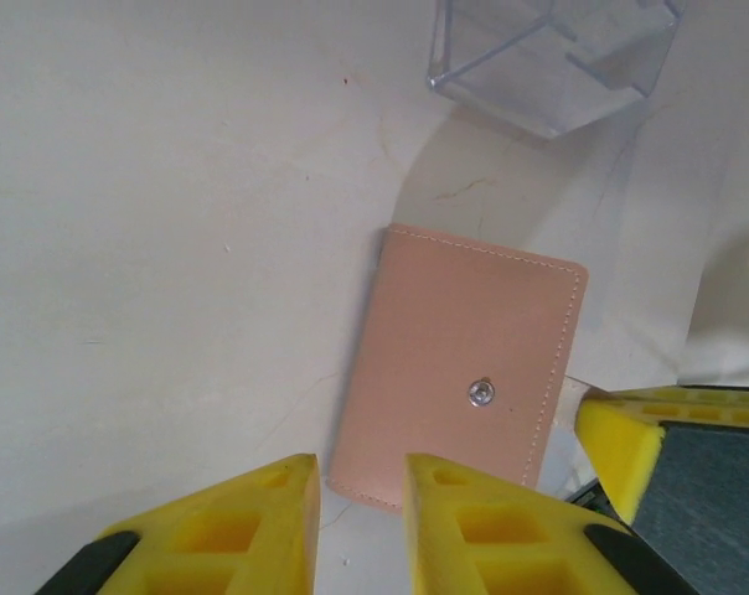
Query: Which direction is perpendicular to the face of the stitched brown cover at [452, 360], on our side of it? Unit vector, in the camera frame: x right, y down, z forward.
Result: (-0.22, 0.00, -0.98)
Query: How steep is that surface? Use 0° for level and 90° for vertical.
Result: 59°.
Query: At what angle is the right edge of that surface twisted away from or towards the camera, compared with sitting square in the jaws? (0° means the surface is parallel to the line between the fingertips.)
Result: 14° towards.
